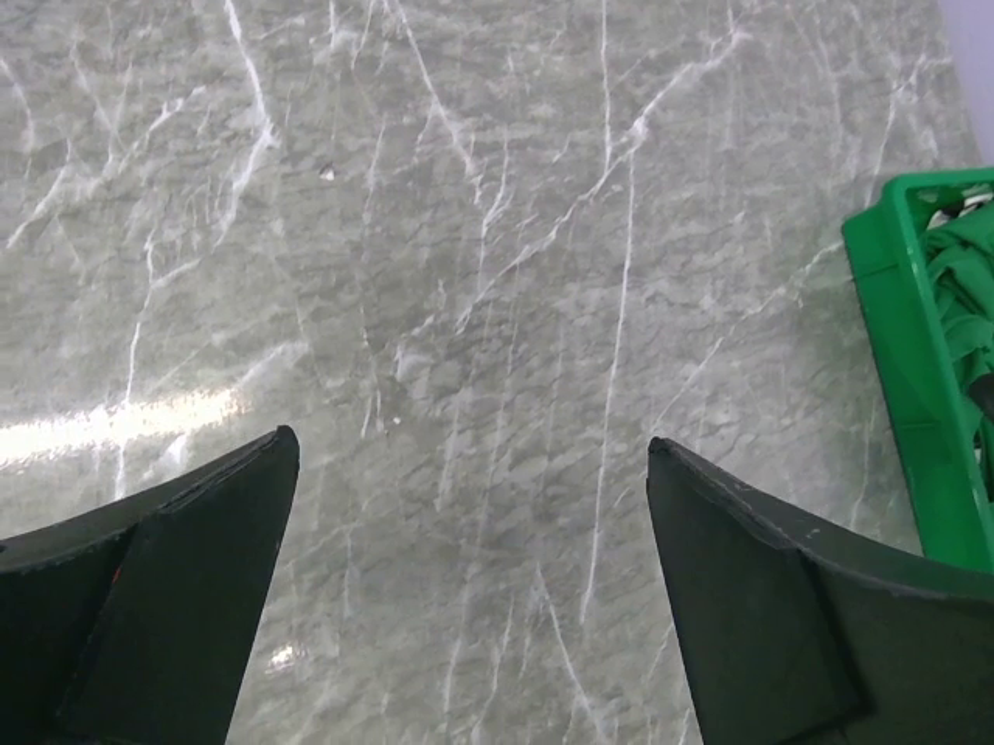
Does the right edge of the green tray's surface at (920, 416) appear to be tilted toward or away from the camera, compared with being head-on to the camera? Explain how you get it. Normal (right, down, forward): [-0.97, 0.19, -0.14]
Result: Toward
